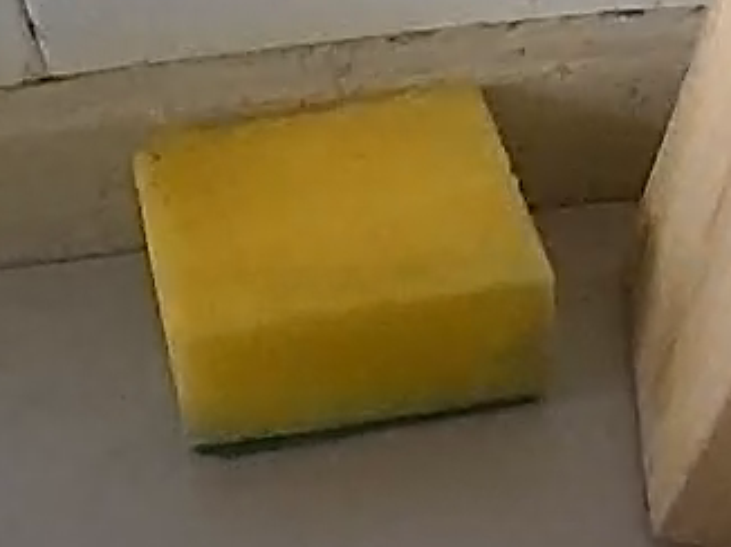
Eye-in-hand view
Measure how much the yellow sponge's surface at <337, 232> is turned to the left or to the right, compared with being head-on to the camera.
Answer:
left by 6 degrees
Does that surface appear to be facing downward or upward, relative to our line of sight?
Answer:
up
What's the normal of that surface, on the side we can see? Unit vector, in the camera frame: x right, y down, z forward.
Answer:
(-0.06, -0.65, -0.76)
